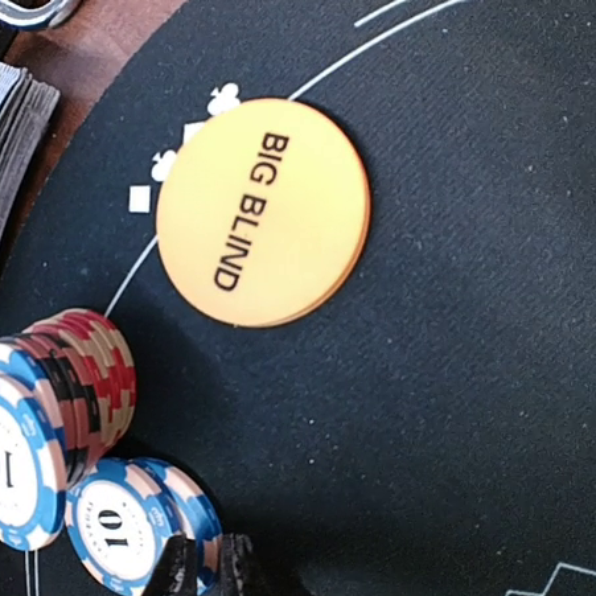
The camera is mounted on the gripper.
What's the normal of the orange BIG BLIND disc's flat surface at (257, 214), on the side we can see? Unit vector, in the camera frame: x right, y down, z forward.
[-0.35, -0.06, -0.94]
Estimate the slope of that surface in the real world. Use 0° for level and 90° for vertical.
1 degree
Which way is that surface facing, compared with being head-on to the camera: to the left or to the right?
left
